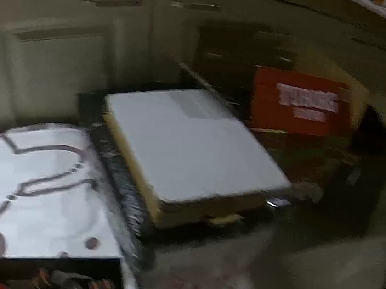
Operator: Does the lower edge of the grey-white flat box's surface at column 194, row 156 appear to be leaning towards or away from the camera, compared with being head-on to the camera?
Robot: Towards the camera.
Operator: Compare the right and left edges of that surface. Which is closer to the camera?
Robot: The left edge.
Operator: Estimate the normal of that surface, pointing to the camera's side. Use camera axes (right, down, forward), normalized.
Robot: x=0.18, y=-0.81, z=-0.55
